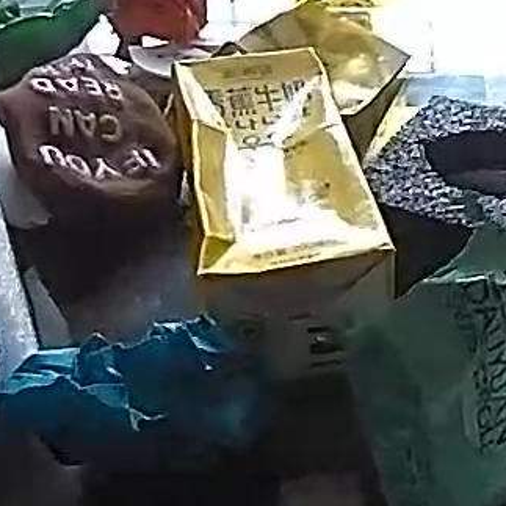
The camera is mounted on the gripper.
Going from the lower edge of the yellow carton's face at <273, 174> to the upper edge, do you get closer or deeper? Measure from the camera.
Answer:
Deeper
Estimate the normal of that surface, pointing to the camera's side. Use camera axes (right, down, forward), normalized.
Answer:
x=-0.11, y=-0.79, z=-0.60
